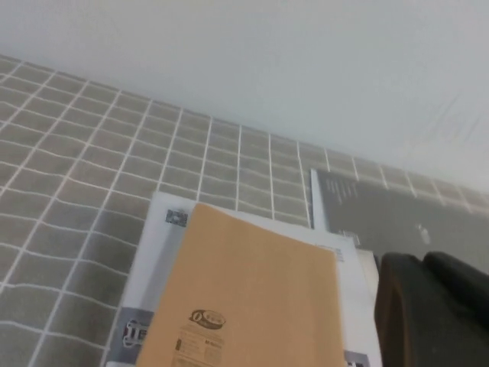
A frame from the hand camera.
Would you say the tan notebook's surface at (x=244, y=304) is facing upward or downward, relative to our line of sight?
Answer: Up
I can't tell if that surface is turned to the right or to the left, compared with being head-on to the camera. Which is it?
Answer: Right
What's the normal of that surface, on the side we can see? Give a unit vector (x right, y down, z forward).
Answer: x=0.34, y=-0.78, z=-0.52
